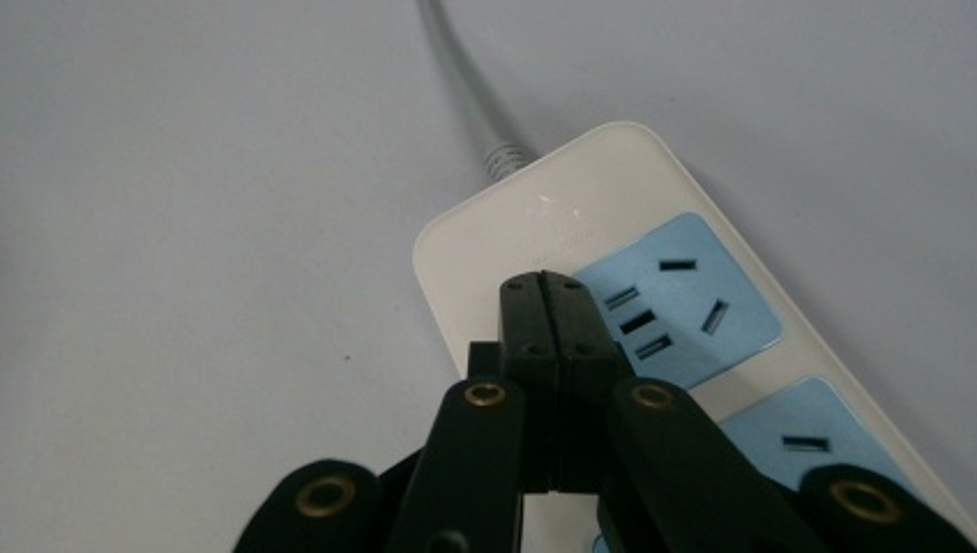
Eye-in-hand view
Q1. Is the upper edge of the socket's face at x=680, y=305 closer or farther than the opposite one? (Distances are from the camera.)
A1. Farther.

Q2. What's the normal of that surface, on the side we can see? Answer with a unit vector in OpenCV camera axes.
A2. [-0.26, -0.34, -0.90]

